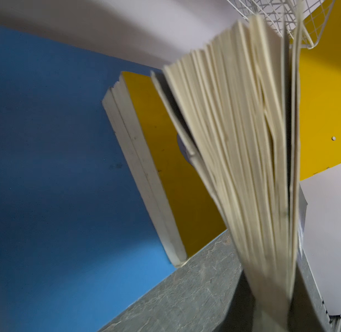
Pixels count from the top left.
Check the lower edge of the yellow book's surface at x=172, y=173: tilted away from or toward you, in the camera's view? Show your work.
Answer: Normal (right, down, forward): x=0.51, y=-0.29, z=-0.81
Result: Toward me
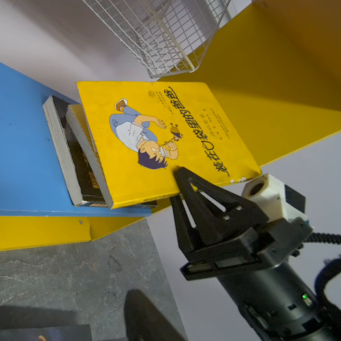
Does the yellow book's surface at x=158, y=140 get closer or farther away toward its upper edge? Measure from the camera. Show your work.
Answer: Normal (right, down, forward): x=0.62, y=-0.44, z=-0.64
Result: Farther away
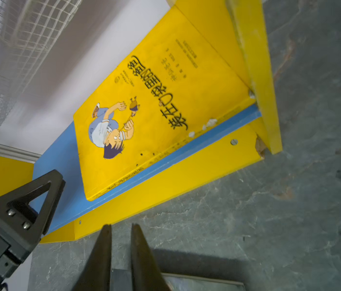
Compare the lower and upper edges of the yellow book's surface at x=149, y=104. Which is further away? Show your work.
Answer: Normal (right, down, forward): x=-0.42, y=-0.21, z=-0.88
Result: The upper edge
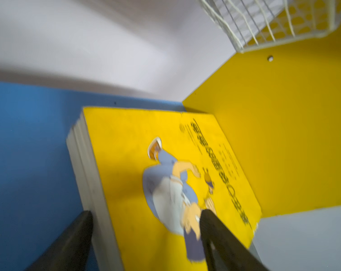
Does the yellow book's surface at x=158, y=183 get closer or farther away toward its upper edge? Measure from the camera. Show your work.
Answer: Normal (right, down, forward): x=0.71, y=-0.42, z=-0.56
Result: Farther away
